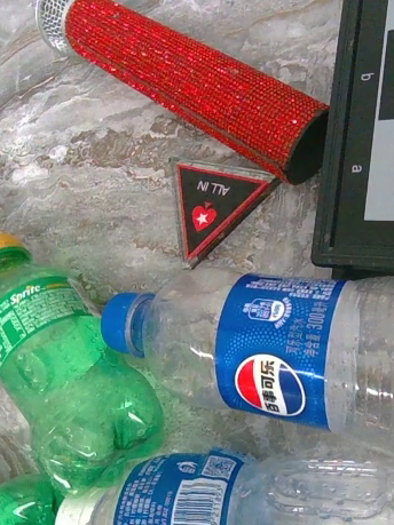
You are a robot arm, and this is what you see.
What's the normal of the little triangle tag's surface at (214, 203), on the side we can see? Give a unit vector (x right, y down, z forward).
(-0.49, -0.21, -0.85)

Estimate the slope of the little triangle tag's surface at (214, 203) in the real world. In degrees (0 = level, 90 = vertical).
1 degree

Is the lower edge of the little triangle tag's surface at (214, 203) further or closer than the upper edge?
closer

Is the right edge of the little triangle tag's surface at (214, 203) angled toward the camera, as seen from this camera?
yep

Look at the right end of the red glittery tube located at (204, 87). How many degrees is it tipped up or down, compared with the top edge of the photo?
down by 30 degrees

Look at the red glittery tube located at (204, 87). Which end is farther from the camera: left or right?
the left end

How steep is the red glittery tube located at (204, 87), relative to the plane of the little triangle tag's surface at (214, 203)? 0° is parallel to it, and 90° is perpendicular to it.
1 degree

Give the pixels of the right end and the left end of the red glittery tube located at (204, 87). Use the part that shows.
(325, 157) and (68, 10)

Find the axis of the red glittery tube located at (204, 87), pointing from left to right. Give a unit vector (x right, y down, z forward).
(0.66, 0.57, -0.49)

